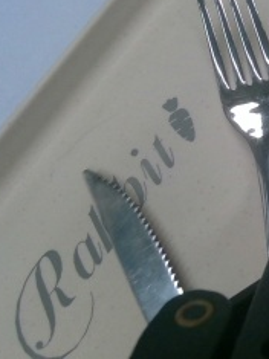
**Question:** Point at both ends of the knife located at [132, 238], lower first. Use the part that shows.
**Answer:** [170, 308] and [94, 167]

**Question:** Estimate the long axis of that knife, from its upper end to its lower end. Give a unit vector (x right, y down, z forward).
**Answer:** (0.41, 0.80, -0.43)

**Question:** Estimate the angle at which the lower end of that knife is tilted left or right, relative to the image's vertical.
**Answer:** Right by 28 degrees

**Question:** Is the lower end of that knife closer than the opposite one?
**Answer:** Yes

